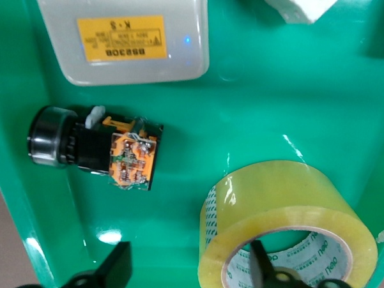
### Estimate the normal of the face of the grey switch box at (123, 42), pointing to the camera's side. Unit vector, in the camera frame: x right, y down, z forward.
x=-0.02, y=0.50, z=-0.87

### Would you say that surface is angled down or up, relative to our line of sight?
down

